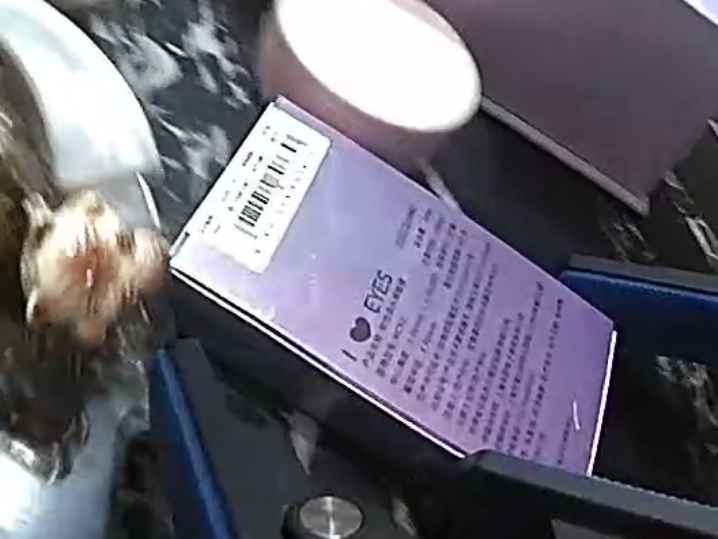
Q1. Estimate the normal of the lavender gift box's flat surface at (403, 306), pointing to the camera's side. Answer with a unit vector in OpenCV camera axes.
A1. (0.45, -0.49, -0.75)

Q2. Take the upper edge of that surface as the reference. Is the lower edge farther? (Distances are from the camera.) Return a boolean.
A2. False

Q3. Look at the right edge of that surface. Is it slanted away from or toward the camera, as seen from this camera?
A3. Away from the camera.

